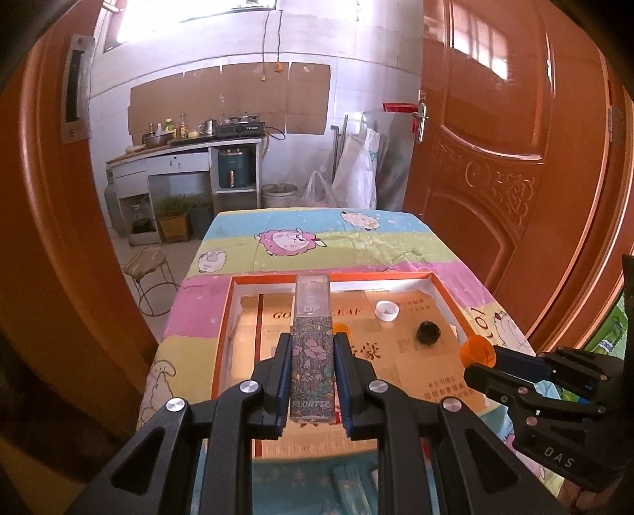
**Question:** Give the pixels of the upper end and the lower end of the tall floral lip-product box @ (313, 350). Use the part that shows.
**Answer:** (312, 275) and (314, 425)

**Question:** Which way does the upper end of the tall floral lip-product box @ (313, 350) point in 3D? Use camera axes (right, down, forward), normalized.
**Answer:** [-0.02, -0.78, 0.63]

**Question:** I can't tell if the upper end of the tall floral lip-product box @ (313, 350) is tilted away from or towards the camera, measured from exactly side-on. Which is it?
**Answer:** Away

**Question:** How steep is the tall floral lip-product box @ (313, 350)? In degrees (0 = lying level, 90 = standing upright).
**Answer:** 19°

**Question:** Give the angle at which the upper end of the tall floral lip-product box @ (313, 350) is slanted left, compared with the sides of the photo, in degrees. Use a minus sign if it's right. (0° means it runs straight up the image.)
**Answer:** 1

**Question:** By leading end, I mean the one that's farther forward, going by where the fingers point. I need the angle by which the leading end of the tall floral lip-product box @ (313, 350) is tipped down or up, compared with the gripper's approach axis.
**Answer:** 40° up

